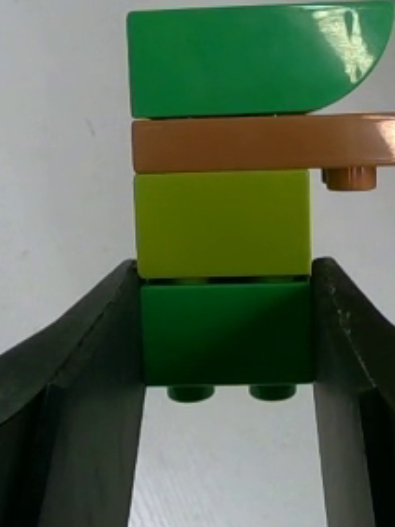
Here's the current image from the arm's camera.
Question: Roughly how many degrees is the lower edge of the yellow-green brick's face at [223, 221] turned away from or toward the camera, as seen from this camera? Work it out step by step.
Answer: Normal (right, down, forward): x=-0.09, y=0.24, z=-0.97
Result: away by 10 degrees

